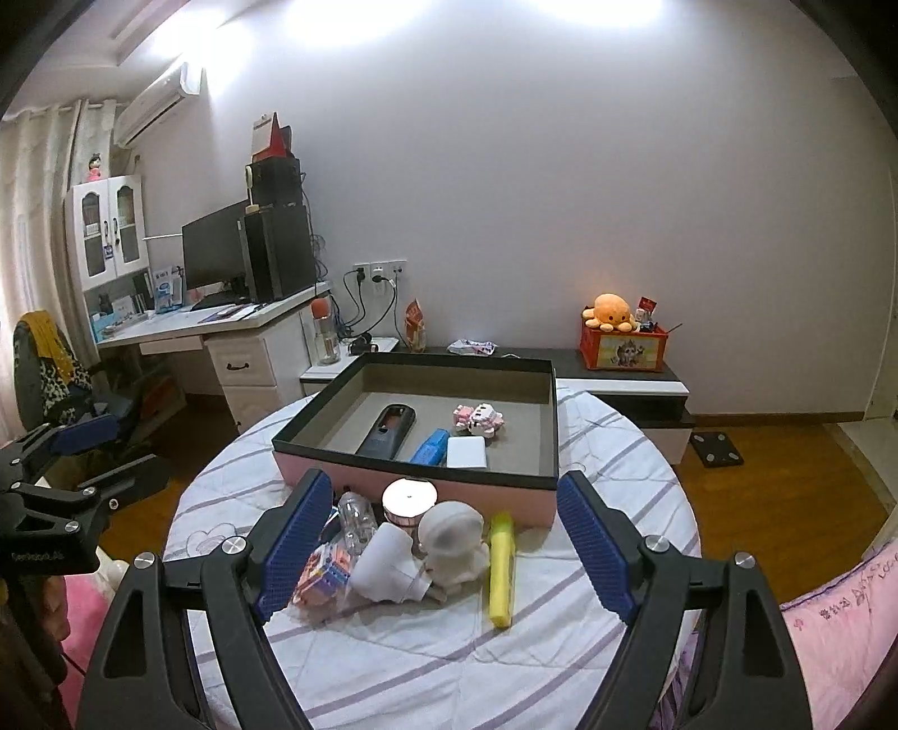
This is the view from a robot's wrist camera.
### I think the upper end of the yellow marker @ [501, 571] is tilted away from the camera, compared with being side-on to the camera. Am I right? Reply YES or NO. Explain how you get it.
Ends: upper [502, 513]; lower [499, 629]
Axis, lower to upper (right, down, forward): (0.11, -0.44, 0.89)
Result: YES

